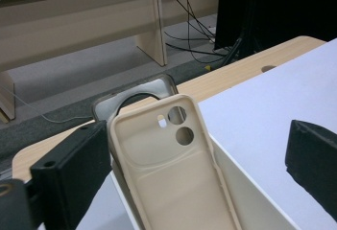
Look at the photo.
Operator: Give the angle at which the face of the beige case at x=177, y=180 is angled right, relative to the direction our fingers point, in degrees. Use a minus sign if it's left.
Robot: 15
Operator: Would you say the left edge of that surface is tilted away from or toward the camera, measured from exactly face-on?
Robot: toward
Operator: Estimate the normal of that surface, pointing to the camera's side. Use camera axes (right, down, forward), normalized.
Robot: [0.18, -0.14, -0.97]
